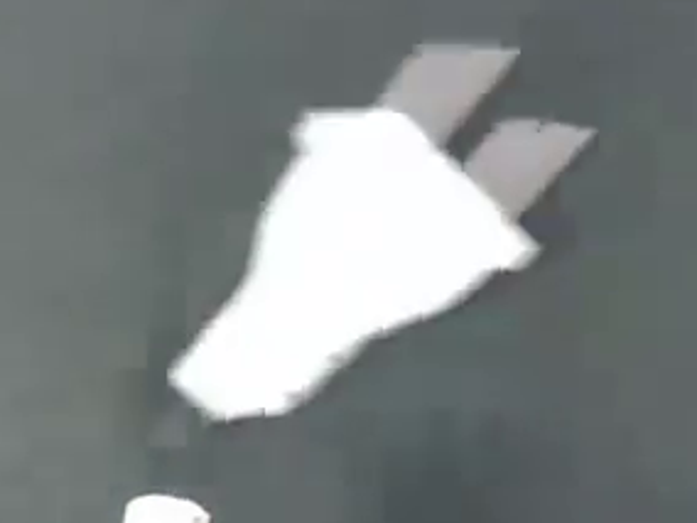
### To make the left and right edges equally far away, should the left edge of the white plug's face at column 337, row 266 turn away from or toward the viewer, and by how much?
0°

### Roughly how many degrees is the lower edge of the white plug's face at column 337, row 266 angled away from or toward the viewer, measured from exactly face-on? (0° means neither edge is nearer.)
5° toward the viewer

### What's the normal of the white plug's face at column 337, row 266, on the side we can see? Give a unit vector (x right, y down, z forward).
[0.02, -0.08, -1.00]

